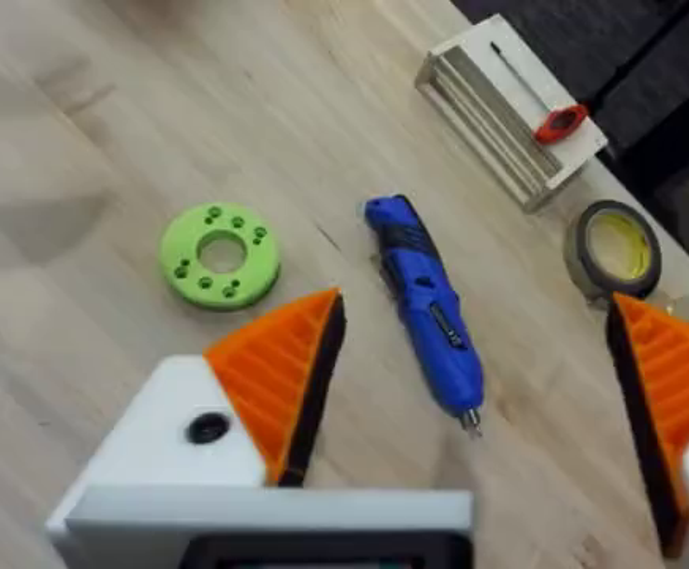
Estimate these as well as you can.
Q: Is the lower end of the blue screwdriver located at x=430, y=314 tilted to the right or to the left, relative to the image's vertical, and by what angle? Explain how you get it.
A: Ends: lower x=475, y=437; upper x=386, y=194
Result: To the right by 20 deg
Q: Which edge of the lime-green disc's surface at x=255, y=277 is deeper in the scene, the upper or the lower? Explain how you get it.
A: Normal (right, down, forward): [0.18, -0.32, -0.93]
Result: The upper edge
